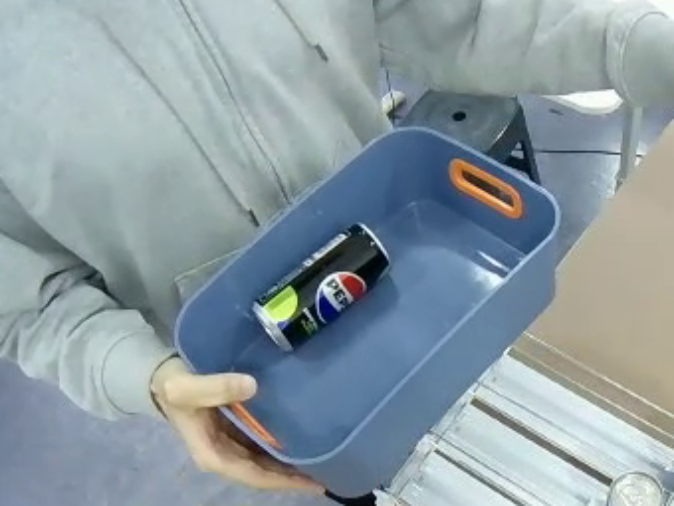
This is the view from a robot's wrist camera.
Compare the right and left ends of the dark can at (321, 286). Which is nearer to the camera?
Left
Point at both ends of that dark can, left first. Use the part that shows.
(267, 333) and (377, 241)
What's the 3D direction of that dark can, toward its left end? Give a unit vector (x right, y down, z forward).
(-0.76, 0.62, -0.19)
